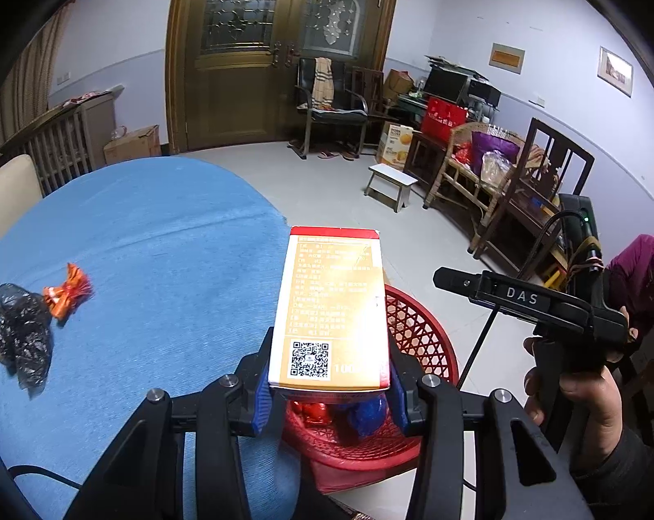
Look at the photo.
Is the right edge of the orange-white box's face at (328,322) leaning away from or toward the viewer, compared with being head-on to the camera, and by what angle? 0°
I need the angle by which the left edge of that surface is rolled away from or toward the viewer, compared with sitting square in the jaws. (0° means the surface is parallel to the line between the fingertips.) 2° away
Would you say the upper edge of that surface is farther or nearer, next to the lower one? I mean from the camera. farther
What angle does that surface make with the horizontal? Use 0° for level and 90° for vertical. 11°
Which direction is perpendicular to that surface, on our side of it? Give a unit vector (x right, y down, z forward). x=-0.01, y=-0.63, z=-0.78
